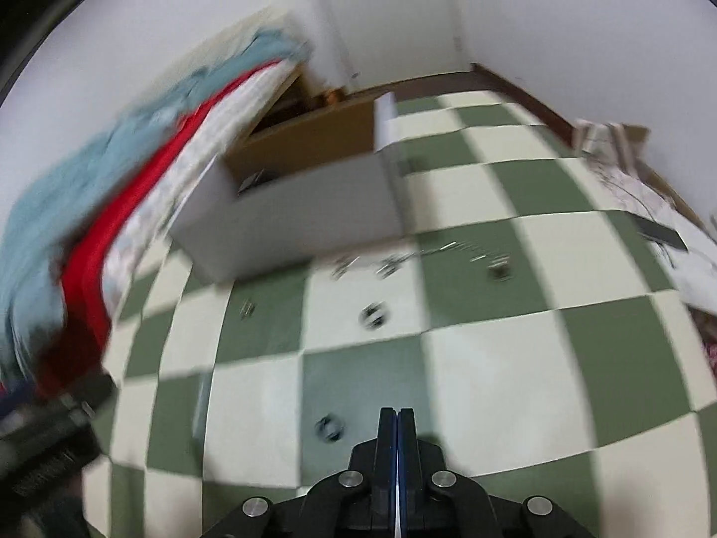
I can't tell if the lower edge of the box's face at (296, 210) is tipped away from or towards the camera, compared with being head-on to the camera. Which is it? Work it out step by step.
Normal (right, down, forward): x=0.00, y=0.74, z=-0.67
Result: away
